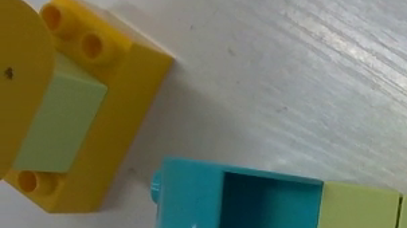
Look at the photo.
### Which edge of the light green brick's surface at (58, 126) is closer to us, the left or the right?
the left edge

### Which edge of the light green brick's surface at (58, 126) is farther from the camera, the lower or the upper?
the lower edge

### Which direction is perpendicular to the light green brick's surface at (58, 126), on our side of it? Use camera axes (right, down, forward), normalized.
x=0.68, y=0.49, z=-0.55

